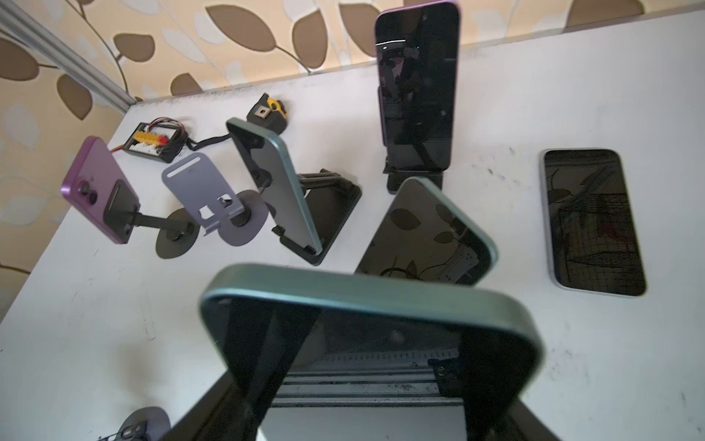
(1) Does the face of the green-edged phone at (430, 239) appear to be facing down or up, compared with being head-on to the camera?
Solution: down
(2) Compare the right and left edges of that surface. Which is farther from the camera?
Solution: left
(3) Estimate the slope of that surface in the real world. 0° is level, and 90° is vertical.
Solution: 46 degrees
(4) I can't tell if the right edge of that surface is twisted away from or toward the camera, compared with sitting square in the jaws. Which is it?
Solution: toward
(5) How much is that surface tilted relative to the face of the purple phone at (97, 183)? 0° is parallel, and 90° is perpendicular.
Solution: 25 degrees
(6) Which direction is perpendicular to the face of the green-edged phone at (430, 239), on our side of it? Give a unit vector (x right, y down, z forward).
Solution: x=-0.75, y=0.19, z=-0.63
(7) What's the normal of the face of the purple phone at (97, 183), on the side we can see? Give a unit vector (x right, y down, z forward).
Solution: x=0.92, y=0.11, z=0.37
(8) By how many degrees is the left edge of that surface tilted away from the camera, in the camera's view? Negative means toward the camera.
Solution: -66
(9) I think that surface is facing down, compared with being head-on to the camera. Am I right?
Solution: yes
